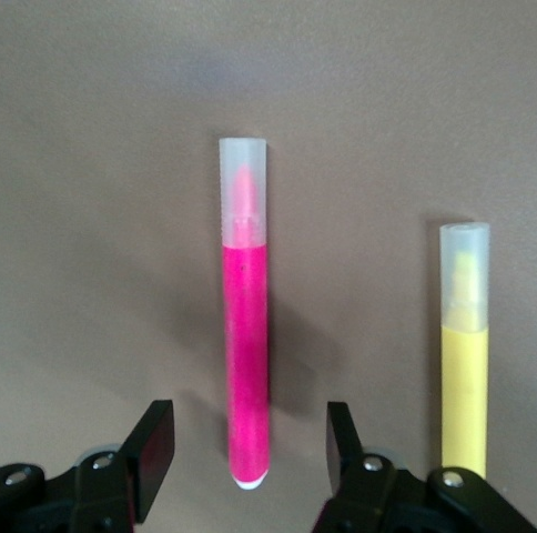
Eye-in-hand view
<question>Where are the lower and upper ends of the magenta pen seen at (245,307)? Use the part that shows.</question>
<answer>(249,489) and (241,138)</answer>
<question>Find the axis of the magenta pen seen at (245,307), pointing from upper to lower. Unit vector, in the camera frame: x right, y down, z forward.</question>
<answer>(0.01, 0.98, 0.21)</answer>
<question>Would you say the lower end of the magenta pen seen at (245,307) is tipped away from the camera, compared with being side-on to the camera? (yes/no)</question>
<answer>yes</answer>
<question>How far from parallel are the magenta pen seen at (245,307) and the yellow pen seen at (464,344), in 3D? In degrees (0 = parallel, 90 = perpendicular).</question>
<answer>6 degrees</answer>
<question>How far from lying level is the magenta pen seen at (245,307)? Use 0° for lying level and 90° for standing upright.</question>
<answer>2 degrees</answer>
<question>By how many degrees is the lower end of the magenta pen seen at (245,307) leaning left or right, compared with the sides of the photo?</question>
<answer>right by 1 degree</answer>
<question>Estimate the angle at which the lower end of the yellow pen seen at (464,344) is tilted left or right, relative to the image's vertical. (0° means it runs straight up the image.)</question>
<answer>0 degrees</answer>
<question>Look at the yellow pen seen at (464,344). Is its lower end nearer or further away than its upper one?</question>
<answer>further away</answer>
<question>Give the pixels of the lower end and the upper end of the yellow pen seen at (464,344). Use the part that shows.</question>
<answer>(464,474) and (463,223)</answer>
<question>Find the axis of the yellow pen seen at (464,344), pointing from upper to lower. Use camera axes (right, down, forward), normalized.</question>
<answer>(0.12, 0.97, 0.23)</answer>
